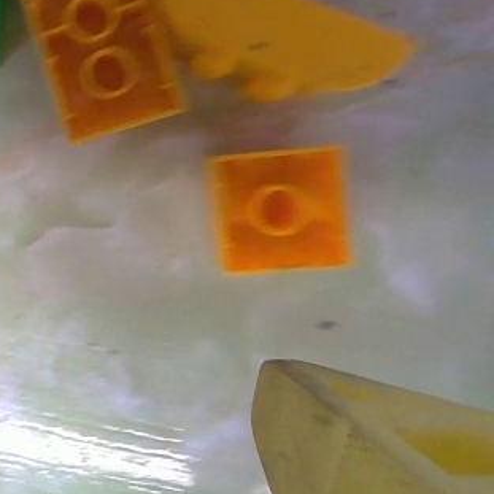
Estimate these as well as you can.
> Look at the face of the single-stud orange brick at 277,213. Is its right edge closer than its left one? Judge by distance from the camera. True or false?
false
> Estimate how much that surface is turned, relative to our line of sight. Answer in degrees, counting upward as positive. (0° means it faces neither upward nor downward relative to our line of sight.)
-4
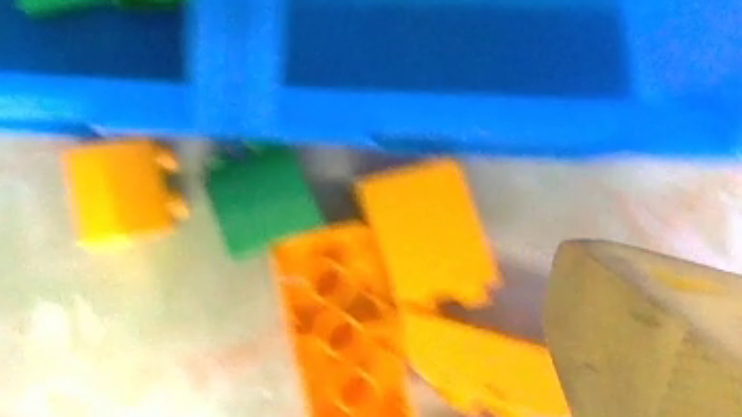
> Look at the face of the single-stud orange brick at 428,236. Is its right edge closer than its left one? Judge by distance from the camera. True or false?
false
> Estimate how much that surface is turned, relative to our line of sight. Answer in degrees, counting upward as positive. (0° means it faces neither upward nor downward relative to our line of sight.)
-1
